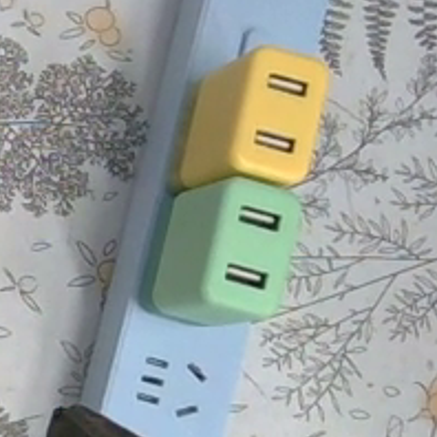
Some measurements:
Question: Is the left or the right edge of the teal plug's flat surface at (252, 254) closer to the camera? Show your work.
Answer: Normal (right, down, forward): x=0.46, y=-0.14, z=-0.88
Result: the left edge

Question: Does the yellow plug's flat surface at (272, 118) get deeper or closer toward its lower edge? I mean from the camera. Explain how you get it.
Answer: Normal (right, down, forward): x=0.46, y=-0.15, z=-0.88
Result: closer

